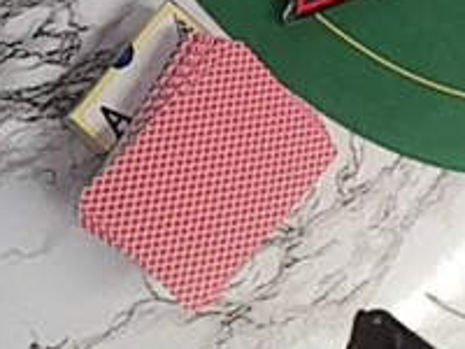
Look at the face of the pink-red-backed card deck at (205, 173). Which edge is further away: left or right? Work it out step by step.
Normal (right, down, forward): [0.35, -0.07, -0.93]
Result: The right edge
